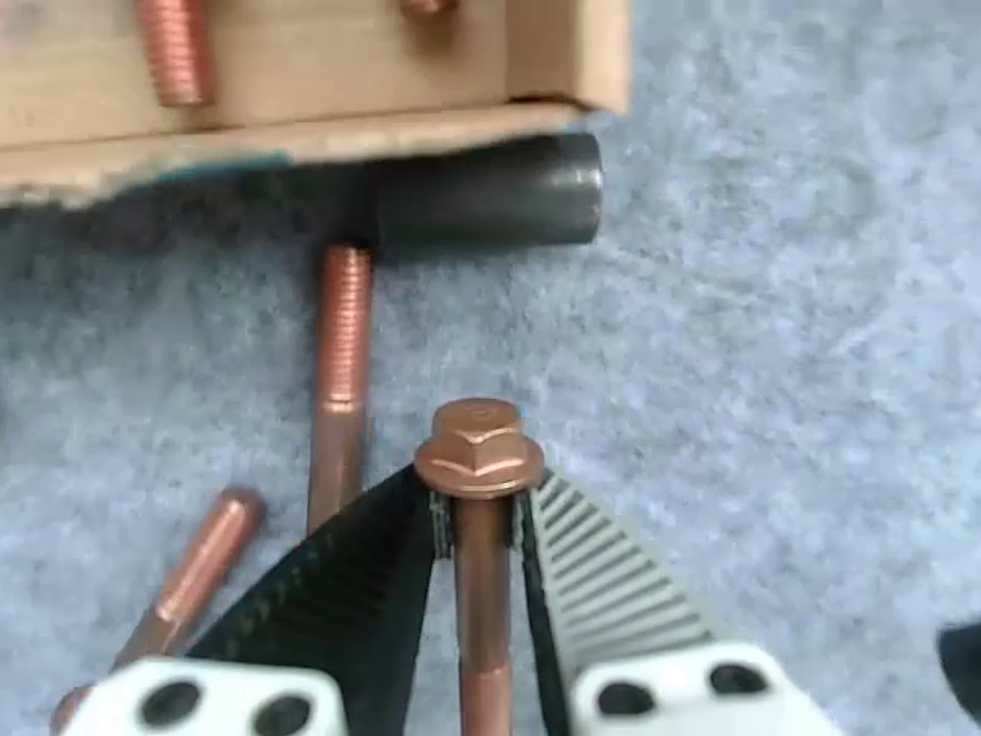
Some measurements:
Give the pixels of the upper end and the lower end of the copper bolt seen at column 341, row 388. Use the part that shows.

column 350, row 245 and column 332, row 533

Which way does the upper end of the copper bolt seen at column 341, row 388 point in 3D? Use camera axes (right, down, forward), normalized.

[0.12, -0.95, -0.30]

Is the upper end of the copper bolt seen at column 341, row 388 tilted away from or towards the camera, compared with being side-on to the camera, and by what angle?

towards by 21°

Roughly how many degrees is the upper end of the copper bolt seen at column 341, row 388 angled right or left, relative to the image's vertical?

right by 4°

